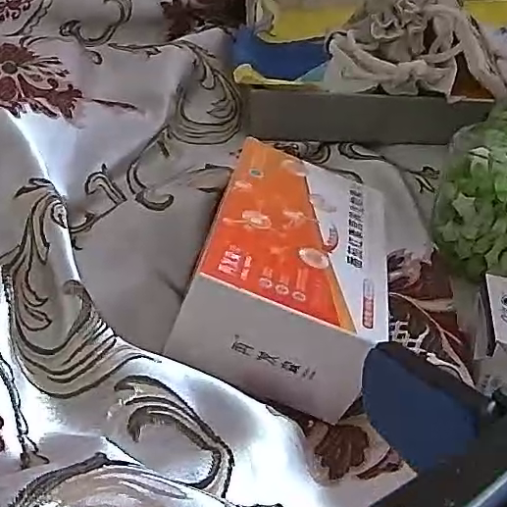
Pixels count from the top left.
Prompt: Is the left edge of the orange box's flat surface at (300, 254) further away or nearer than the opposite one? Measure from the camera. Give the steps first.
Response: Normal (right, down, forward): x=0.36, y=-0.77, z=-0.53
Result: Nearer.

